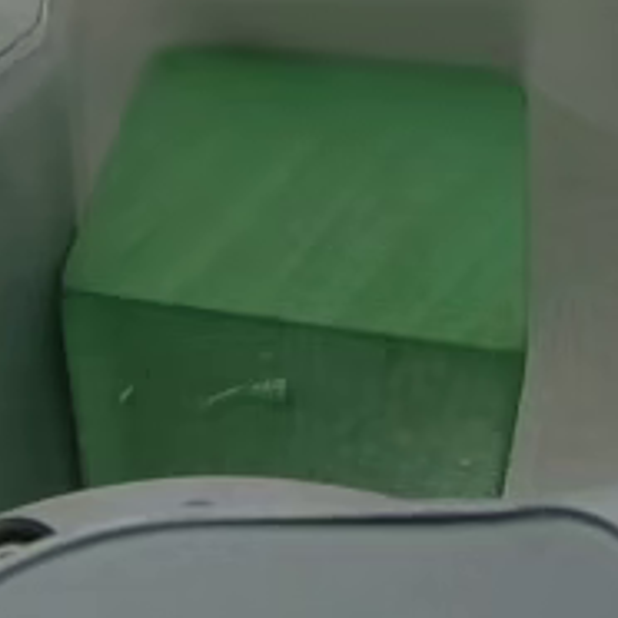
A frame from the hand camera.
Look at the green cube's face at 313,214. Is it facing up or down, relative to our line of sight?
up

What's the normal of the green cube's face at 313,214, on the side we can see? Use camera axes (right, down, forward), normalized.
x=0.04, y=-0.66, z=-0.75

